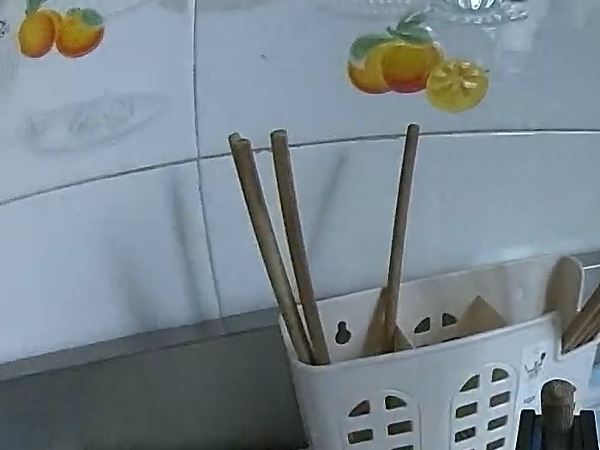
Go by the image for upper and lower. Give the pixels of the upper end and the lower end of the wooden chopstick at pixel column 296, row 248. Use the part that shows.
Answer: column 278, row 129 and column 324, row 365
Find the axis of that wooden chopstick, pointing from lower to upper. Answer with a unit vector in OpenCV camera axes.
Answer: (-0.18, -0.90, -0.39)
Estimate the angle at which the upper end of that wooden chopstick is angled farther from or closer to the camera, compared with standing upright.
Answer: 4° closer
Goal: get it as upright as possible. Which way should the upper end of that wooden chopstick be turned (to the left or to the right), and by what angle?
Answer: turn it 5° right
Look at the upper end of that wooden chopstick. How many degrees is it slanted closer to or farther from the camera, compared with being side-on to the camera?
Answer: 27° closer
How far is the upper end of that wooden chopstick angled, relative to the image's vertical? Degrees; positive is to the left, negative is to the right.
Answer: 11
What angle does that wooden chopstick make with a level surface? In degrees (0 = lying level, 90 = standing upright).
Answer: 84°
